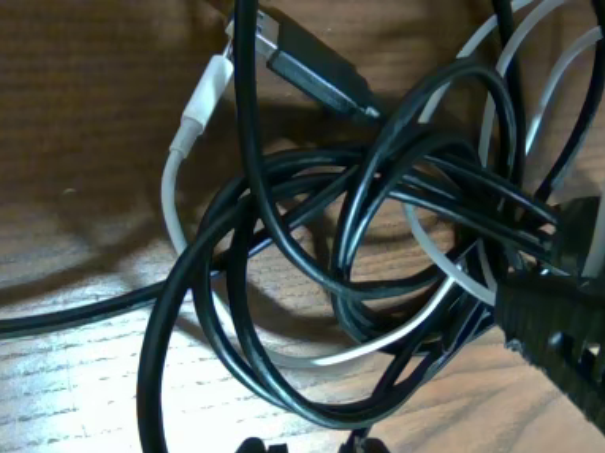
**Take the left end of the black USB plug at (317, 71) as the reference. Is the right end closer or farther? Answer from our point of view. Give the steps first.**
Ends: right (380, 116); left (252, 23)
Axis, left to right (right, down, forward): (0.80, 0.42, 0.43)
Result: Farther

